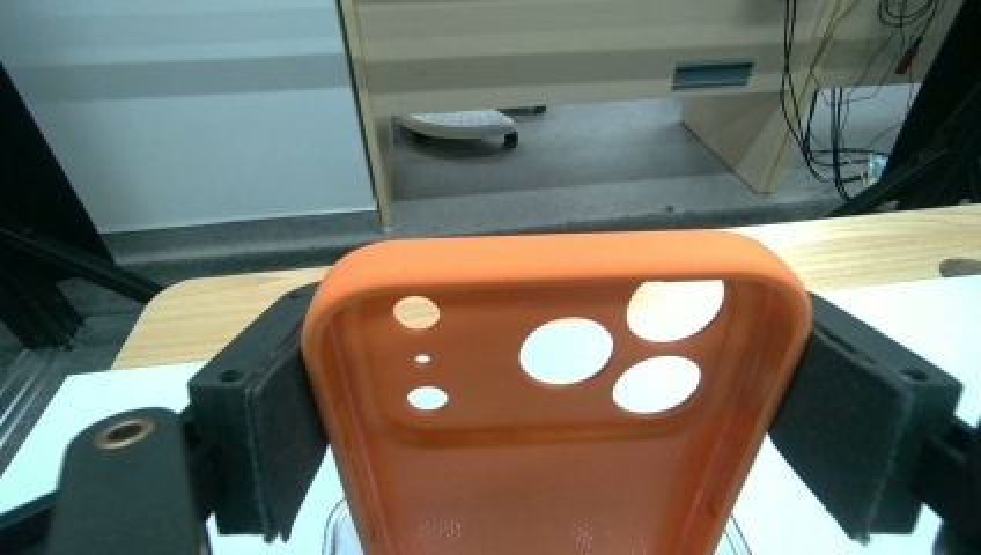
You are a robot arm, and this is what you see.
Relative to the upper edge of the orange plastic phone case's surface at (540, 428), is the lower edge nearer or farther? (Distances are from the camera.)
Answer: Farther
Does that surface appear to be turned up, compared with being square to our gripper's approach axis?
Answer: No
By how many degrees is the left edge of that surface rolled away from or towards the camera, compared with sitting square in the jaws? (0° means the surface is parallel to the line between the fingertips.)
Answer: 2 degrees towards
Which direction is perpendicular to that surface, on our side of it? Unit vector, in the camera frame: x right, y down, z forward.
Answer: (0.03, 0.48, -0.88)
